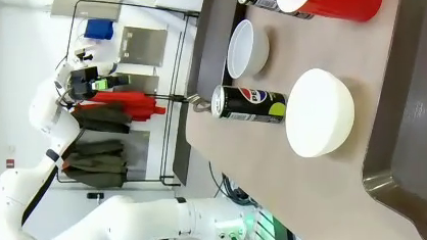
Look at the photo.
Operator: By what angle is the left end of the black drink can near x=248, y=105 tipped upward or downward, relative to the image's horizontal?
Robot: 8 degrees upward
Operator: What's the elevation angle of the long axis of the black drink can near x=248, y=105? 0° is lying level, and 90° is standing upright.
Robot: 87 degrees
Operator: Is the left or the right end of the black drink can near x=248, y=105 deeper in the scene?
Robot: the right end
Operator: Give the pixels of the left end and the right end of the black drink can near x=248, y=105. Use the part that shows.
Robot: x=211, y=100 and x=285, y=110
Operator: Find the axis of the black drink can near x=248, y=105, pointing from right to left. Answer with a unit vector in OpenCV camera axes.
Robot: x=-0.95, y=-0.11, z=-0.29
